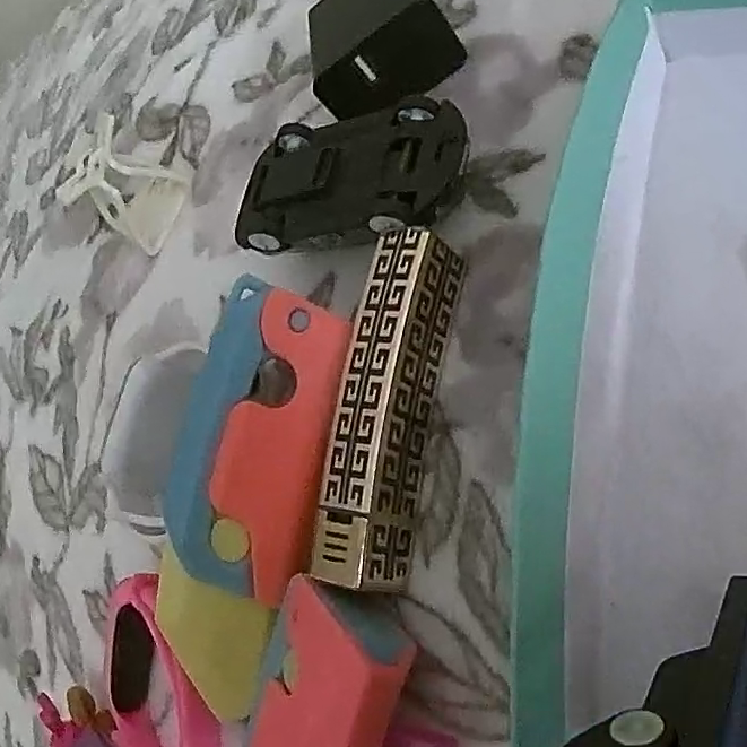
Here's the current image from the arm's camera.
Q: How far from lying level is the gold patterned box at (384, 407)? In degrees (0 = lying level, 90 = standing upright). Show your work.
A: Ends: upper (433, 230); lower (354, 590)
Axis, lower to upper (right, down, forward): [0.25, -0.95, 0.19]
Up: [-0.60, -0.27, -0.76]
Result: 2 deg
